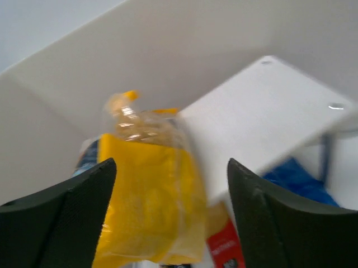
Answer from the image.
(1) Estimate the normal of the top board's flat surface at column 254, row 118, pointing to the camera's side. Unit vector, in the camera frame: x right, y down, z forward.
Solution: (-0.43, -0.57, -0.70)
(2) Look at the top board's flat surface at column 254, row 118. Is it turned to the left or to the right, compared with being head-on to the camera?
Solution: left
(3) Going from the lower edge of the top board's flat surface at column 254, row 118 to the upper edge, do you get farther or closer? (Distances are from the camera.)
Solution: farther
